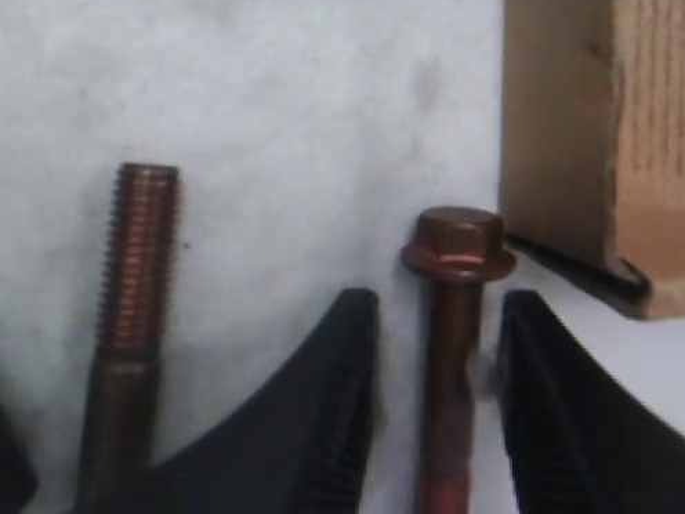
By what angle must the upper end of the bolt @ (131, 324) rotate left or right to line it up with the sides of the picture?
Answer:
Turn it left by 7 deg
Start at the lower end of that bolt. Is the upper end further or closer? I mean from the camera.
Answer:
Closer
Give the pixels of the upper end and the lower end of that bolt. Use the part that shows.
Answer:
(150, 165) and (110, 502)
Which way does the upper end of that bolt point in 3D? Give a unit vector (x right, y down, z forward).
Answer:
[0.09, -0.99, -0.11]
